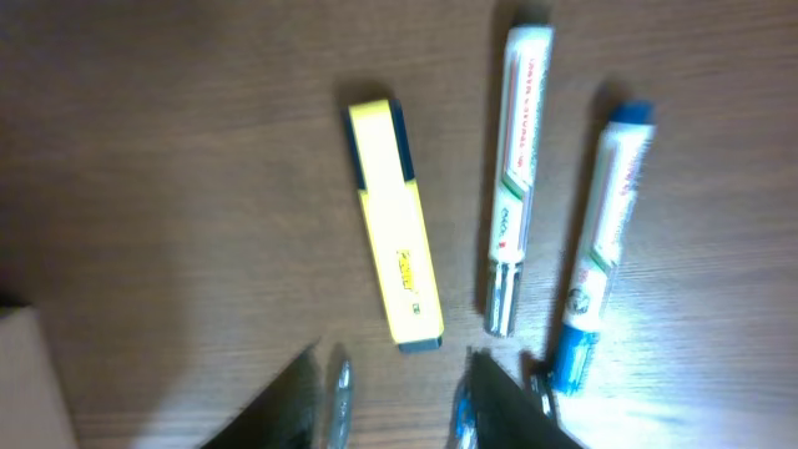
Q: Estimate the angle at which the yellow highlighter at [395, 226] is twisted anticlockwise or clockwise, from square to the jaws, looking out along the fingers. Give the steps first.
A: Ends: upper [372, 102]; lower [419, 351]
Axis, lower to upper (right, down, forward): (-0.17, -0.93, -0.33)
Fingers: (0.00, -0.42, 0.91)
Result: anticlockwise by 10 deg
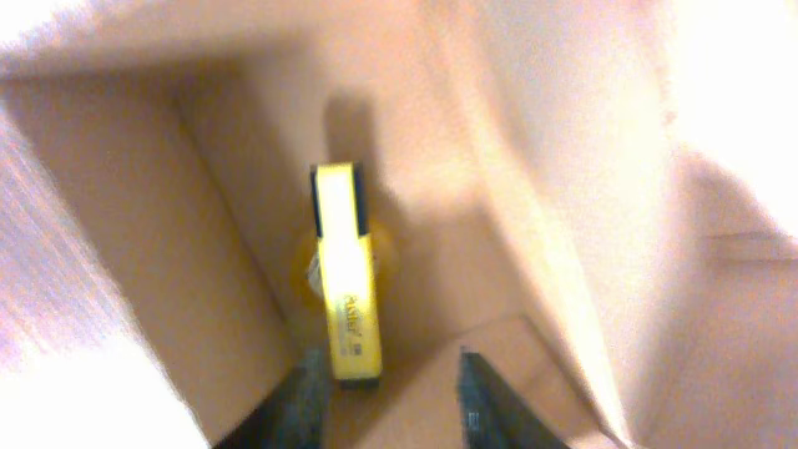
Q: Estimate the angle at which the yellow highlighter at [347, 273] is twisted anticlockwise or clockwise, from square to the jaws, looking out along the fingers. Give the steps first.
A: Ends: upper [335, 163]; lower [359, 388]
Axis, lower to upper (right, down, forward): (-0.07, -0.97, -0.25)
Fingers: (0.00, -0.42, 0.91)
Result: anticlockwise by 4 deg
